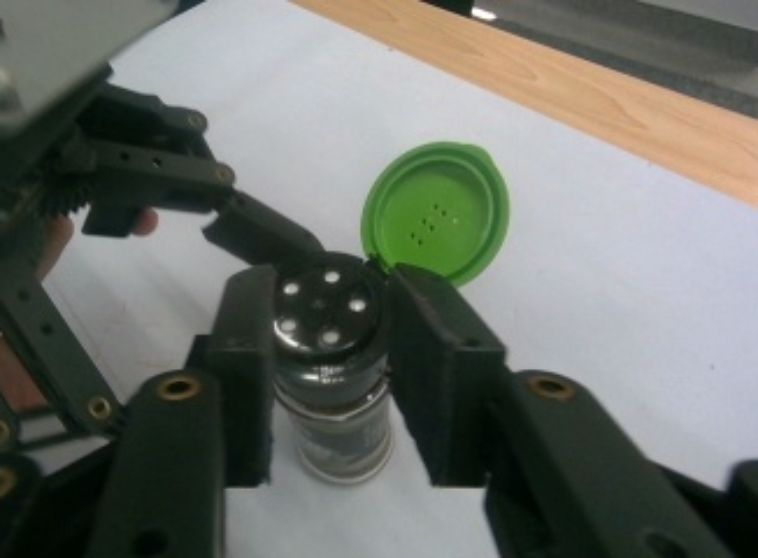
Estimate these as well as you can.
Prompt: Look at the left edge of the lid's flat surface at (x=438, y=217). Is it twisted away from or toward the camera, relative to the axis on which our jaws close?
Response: Away

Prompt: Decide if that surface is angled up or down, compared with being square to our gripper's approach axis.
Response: Up

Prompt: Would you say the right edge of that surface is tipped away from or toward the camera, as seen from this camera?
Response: Toward

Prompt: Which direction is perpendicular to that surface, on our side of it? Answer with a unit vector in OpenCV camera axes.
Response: [-0.49, -0.06, -0.87]

